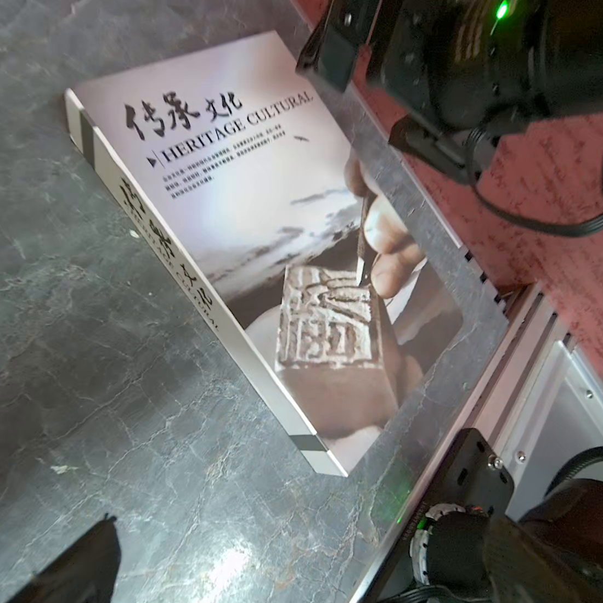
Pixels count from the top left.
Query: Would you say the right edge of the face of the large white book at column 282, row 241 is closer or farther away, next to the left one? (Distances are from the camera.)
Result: Farther away.
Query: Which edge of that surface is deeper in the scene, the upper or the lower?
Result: The upper edge.
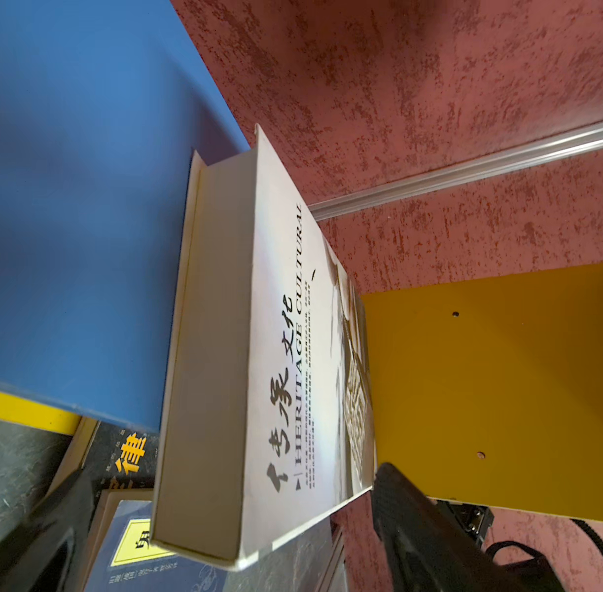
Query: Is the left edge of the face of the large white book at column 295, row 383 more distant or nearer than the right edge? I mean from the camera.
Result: Nearer.
